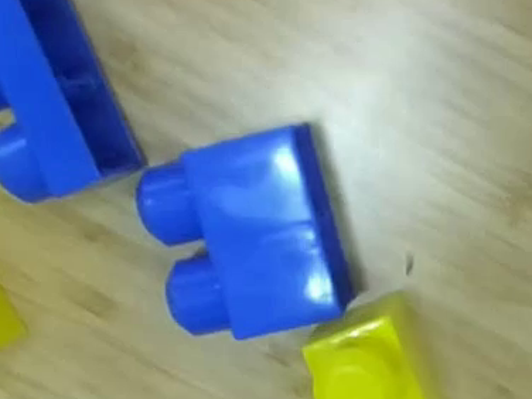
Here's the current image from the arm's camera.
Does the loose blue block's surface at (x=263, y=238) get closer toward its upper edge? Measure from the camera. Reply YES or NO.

YES

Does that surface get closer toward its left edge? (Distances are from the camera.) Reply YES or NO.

NO

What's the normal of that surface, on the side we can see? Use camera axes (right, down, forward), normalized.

(-0.23, 0.13, -0.96)

